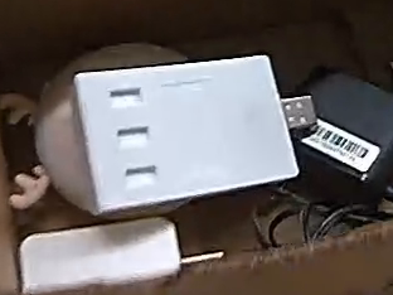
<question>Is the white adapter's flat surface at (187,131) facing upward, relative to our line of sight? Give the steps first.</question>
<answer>Normal (right, down, forward): [0.29, -0.19, -0.94]
Result: yes</answer>
